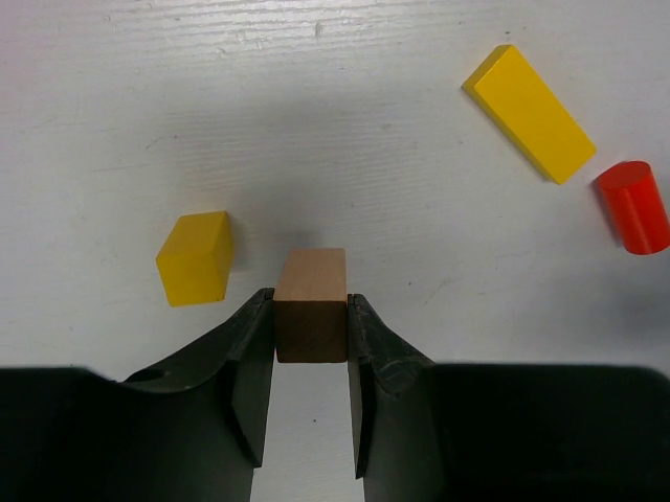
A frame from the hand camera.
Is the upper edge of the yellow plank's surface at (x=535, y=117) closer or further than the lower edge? closer
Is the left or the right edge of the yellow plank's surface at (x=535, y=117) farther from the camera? right
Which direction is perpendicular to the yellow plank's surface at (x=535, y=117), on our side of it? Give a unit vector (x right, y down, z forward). [0.11, 0.43, -0.90]
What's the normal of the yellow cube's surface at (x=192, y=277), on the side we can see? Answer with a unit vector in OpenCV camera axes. [0.15, 0.40, -0.90]
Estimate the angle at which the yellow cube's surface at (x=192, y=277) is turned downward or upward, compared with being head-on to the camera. 28 degrees down
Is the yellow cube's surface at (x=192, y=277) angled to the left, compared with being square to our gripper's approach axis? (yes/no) no
